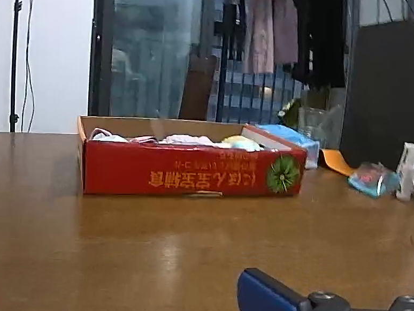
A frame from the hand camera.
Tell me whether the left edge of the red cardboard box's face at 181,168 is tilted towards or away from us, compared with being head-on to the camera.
towards
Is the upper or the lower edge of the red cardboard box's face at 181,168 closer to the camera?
upper
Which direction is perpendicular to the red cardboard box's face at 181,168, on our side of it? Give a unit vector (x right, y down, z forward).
[0.33, 0.27, -0.90]
